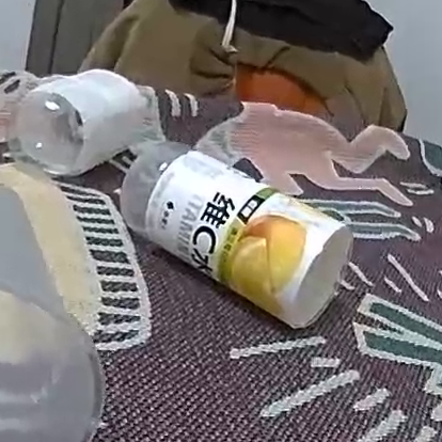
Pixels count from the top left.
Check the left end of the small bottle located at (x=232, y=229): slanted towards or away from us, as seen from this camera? Away
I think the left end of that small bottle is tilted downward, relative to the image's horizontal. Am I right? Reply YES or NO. NO
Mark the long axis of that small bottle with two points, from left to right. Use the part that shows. (x=128, y=168) and (x=335, y=292)
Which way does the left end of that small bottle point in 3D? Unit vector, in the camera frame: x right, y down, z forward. [-0.78, -0.46, 0.43]
